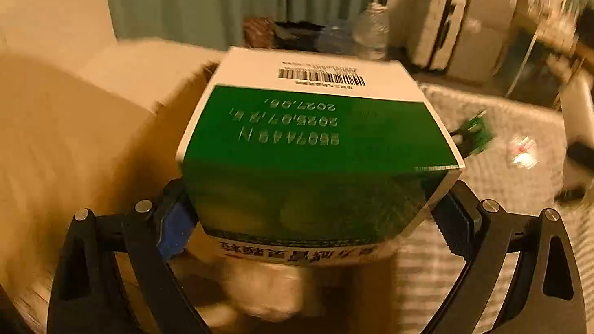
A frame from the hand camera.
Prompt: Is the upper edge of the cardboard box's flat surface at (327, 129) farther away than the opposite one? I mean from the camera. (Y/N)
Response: Y

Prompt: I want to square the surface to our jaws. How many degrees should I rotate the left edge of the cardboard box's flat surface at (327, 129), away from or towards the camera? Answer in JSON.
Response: {"turn": "away", "degrees": 5}

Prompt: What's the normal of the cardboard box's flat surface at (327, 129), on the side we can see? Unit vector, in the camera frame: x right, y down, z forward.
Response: (0.05, -0.57, -0.82)

